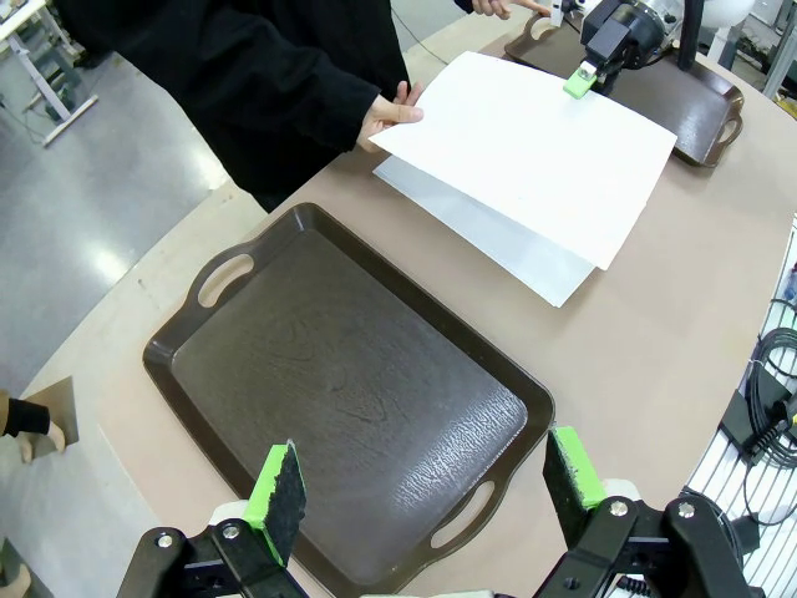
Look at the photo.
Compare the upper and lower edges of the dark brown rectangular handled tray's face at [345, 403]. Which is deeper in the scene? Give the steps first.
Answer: Normal (right, down, forward): x=-0.09, y=-0.42, z=-0.90
Result: the upper edge
